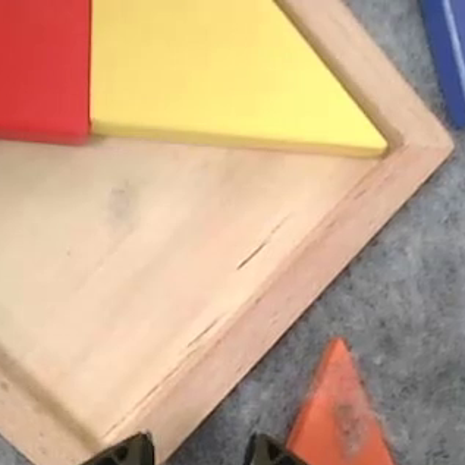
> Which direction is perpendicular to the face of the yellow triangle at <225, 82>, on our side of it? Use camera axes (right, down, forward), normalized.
x=0.27, y=-0.14, z=-0.95
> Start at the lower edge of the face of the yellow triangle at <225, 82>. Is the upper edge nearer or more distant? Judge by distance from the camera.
More distant
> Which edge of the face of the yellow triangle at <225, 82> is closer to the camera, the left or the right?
Left
